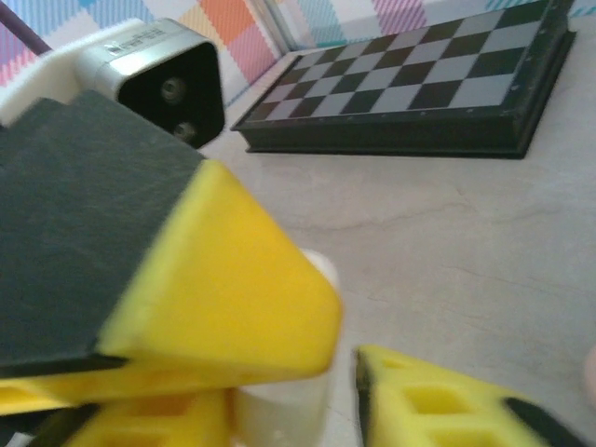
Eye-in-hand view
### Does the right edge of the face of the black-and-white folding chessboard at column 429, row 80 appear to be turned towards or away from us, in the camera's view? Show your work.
Normal (right, down, forward): [-0.46, -0.63, -0.62]
Result: Towards us

